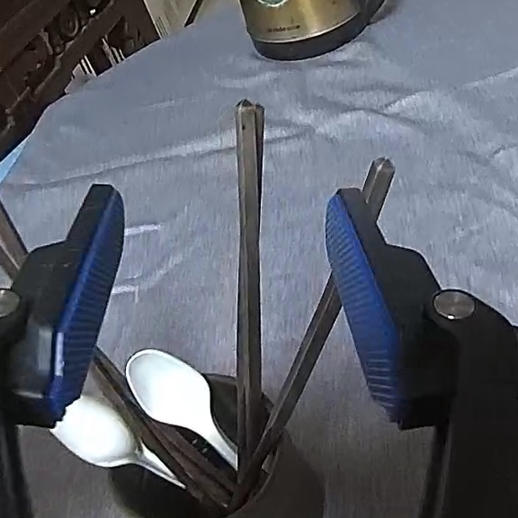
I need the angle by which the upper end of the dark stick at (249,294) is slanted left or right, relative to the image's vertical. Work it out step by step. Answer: Ends: upper (248,101); lower (247,484)
Result: 0°
